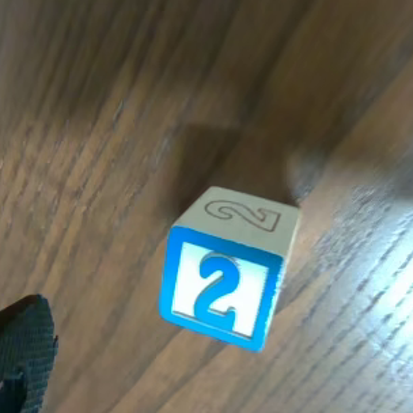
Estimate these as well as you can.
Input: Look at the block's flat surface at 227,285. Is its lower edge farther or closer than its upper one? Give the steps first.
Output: Normal (right, down, forward): (-0.33, 0.39, -0.86)
Result: Farther
